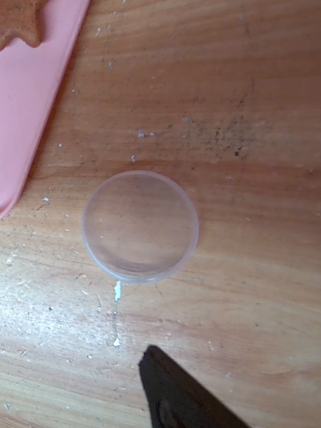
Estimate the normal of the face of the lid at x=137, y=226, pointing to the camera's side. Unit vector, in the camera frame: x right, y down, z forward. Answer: x=0.14, y=0.09, z=-0.99
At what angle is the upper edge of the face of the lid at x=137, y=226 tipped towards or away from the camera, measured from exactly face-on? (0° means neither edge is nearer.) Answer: Towards by 8°
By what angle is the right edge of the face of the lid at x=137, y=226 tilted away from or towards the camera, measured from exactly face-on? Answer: Away by 4°
